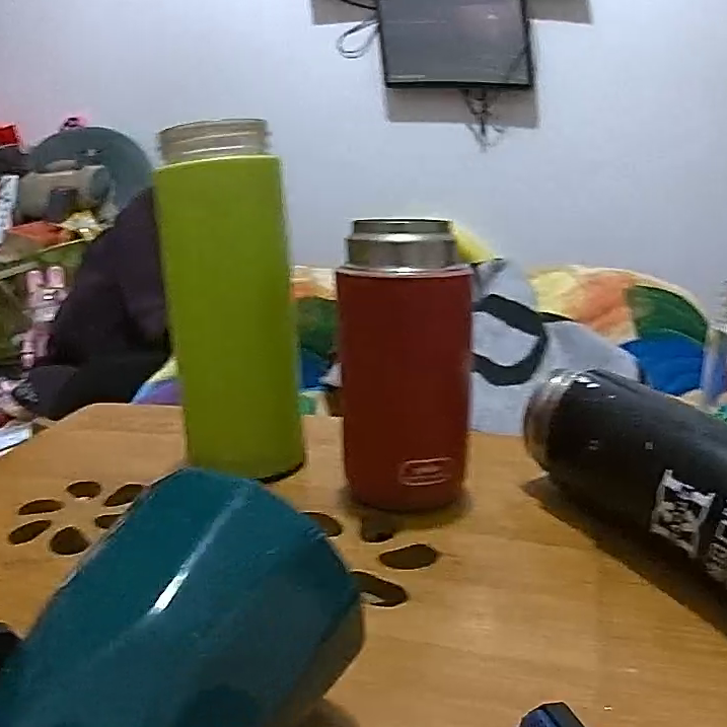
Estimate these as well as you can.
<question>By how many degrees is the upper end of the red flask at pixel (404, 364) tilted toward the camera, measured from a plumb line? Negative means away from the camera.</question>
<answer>-3</answer>
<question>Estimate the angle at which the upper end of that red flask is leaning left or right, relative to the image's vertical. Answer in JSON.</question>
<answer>{"direction": "left", "degrees": 3}</answer>
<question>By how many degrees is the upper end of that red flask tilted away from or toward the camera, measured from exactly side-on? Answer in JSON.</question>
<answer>{"direction": "toward", "degrees": 14}</answer>
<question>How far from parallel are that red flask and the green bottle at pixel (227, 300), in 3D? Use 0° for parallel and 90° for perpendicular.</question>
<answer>3 degrees.</answer>
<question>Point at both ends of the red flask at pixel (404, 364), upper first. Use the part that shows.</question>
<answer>(394, 218) and (408, 511)</answer>
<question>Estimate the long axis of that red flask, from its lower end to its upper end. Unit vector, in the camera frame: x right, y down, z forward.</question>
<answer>x=-0.06, y=-0.97, z=-0.22</answer>
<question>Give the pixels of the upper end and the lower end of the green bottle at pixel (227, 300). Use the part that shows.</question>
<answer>(203, 122) and (251, 481)</answer>
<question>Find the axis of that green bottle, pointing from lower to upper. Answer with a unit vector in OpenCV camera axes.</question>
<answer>x=-0.05, y=-0.96, z=-0.26</answer>
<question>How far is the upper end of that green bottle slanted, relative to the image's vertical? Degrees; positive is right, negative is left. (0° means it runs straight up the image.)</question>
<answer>-8</answer>
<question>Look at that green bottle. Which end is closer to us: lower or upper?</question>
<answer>Upper.</answer>
